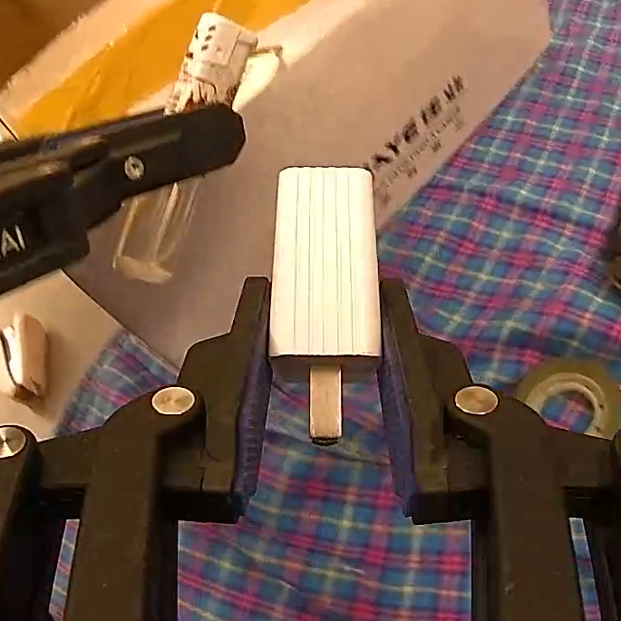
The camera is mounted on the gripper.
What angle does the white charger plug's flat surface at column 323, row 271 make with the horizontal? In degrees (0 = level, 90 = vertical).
22 degrees.
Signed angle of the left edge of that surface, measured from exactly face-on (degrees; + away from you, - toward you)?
1
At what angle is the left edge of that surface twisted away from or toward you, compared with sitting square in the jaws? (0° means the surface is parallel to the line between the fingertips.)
Away from me by 2 degrees.
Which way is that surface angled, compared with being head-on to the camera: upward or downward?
Upward.
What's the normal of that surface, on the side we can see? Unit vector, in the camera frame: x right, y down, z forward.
(-0.04, -0.35, -0.94)
